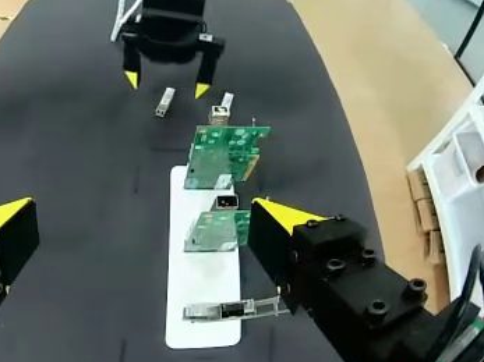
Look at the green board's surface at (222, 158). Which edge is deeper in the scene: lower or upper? The lower edge
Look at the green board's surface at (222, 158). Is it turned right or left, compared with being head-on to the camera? Right
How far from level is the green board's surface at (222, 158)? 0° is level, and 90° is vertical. 89°
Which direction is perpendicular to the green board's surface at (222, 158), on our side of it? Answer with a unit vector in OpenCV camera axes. [0.14, 0.88, -0.45]
